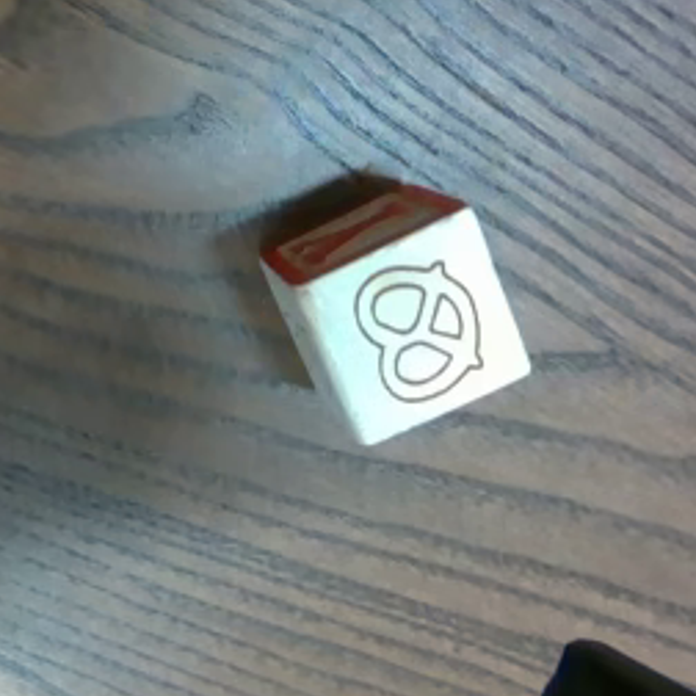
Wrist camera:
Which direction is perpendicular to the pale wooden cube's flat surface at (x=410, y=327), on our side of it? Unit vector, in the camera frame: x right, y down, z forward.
[0.27, 0.26, -0.92]

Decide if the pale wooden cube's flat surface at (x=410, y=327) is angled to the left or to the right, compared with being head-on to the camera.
to the right

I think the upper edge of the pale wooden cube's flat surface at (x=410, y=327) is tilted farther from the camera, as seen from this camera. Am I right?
no

